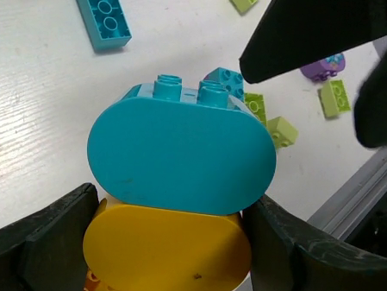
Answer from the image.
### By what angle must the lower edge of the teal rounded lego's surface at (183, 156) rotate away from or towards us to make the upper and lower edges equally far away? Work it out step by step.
Normal (right, down, forward): x=0.03, y=0.28, z=-0.96
Result: Turn it 18° towards us

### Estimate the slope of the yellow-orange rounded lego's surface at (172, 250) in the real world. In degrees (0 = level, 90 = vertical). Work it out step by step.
Normal (right, down, forward): x=0.03, y=0.34, z=-0.94
Up: x=0.54, y=-0.21, z=-0.82
Result: 44°

